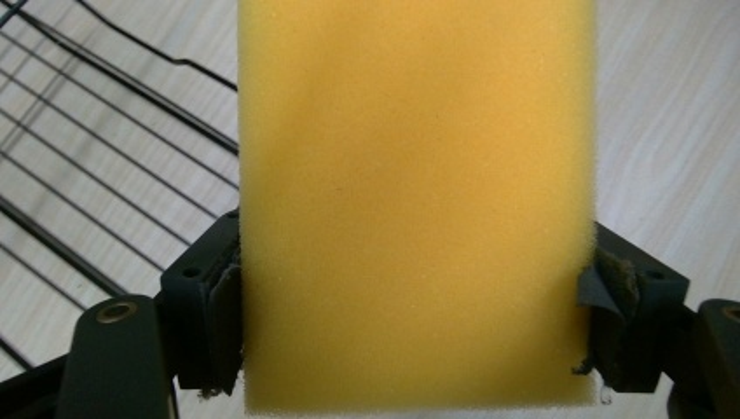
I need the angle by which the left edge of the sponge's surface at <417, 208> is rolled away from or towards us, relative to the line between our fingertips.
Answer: towards us by 1°
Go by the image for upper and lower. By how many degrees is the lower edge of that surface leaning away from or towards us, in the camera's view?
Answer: away from us by 3°
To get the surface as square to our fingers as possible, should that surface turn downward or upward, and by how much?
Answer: turn it downward by 15°
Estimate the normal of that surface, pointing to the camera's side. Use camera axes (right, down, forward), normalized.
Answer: x=0.01, y=0.06, z=-1.00
